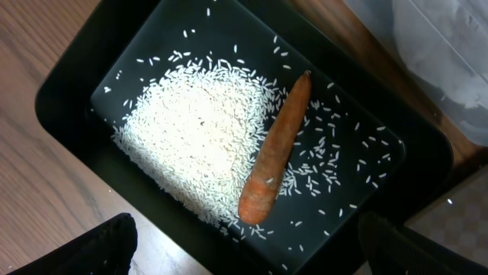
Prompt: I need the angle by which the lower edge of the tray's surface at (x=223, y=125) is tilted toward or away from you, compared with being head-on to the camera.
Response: 1° away.

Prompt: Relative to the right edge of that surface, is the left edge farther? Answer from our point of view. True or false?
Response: True.

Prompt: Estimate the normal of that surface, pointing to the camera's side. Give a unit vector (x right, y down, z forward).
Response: x=-0.09, y=0.07, z=-0.99

